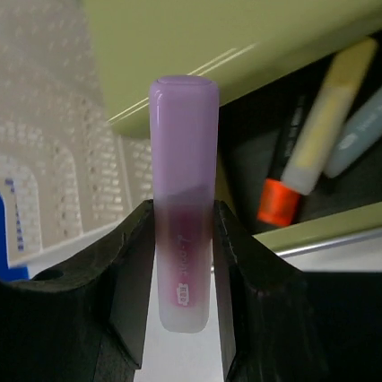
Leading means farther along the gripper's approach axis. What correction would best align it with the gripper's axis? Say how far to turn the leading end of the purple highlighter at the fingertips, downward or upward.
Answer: Turn it down by 63°
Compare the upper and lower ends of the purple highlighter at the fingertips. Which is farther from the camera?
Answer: Lower
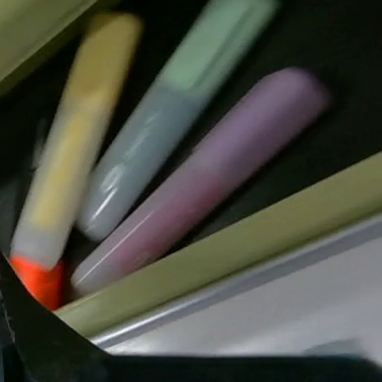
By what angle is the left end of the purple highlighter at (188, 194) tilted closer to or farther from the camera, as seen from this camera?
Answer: Farther by 5°
